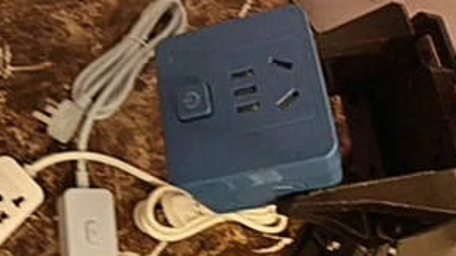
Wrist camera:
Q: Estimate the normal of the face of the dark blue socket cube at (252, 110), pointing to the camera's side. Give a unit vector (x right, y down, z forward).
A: (-0.23, -0.32, -0.92)
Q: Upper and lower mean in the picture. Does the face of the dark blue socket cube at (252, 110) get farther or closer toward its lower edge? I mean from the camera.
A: Closer
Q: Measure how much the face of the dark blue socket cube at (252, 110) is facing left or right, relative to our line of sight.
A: 12 degrees left
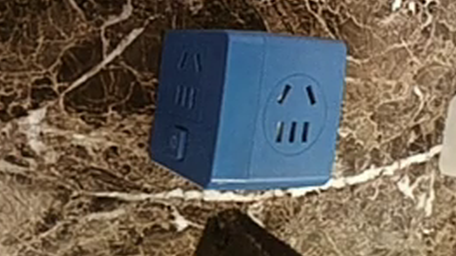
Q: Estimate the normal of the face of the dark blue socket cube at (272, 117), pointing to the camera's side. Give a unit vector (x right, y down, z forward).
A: (0.50, 0.14, -0.85)
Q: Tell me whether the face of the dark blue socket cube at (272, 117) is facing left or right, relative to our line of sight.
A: Right
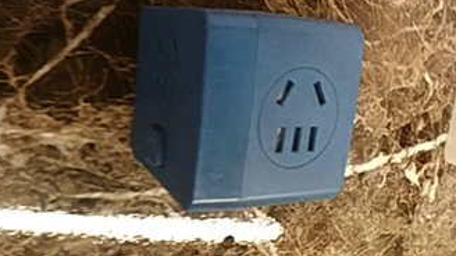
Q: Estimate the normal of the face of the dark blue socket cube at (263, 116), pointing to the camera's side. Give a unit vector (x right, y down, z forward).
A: (0.46, 0.24, -0.85)
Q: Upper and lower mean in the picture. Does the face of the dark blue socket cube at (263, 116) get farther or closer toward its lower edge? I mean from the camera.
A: Farther
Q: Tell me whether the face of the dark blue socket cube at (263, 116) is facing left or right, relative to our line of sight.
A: Right
